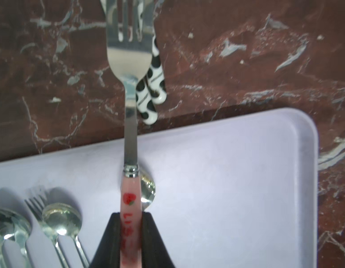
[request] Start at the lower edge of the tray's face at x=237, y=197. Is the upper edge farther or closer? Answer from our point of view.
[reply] closer
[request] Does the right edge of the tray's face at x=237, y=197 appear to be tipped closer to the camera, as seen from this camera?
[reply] no
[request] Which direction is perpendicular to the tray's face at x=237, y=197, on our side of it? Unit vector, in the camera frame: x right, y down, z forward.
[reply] [0.26, 0.17, -0.95]
